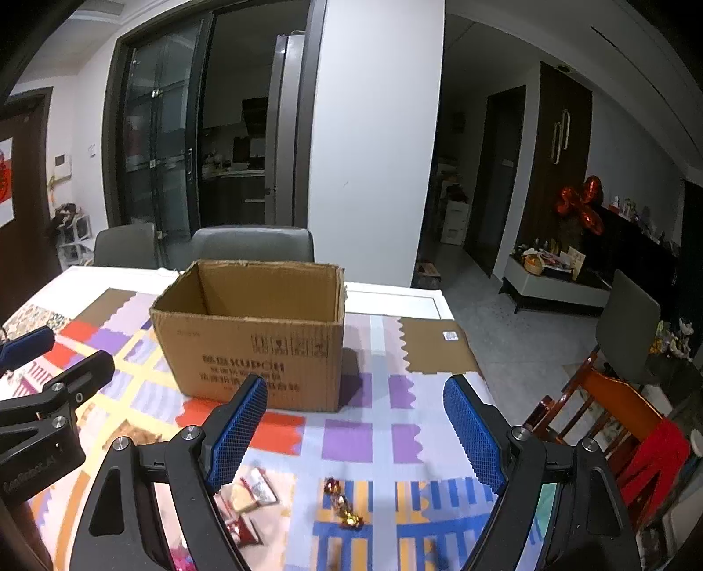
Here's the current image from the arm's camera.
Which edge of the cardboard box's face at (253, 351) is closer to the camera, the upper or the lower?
upper
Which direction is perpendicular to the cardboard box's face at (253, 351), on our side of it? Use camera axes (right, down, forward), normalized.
(0.02, 0.48, -0.88)
